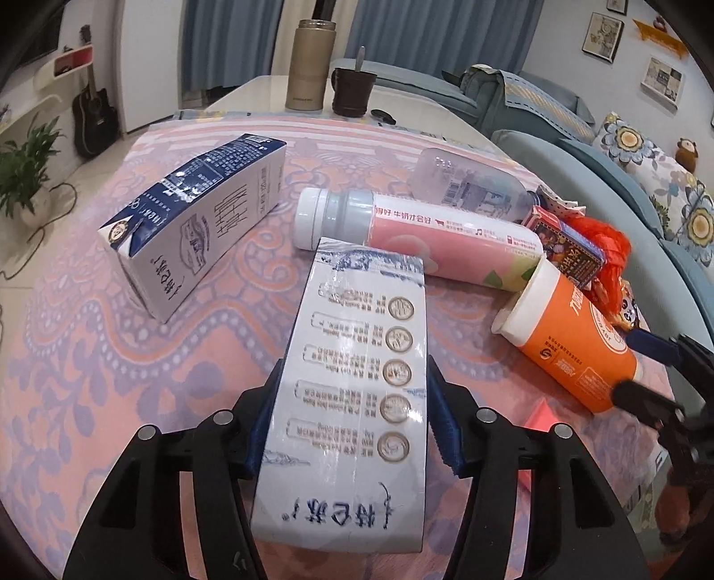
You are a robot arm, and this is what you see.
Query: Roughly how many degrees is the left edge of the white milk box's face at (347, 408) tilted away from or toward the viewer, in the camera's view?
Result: 10 degrees toward.
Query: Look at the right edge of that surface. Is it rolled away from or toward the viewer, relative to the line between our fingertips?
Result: Away.
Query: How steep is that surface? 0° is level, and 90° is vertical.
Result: 0 degrees.
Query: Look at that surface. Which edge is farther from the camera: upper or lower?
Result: Upper.
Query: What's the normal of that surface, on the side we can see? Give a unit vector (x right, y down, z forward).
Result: (0.19, -0.63, -0.75)
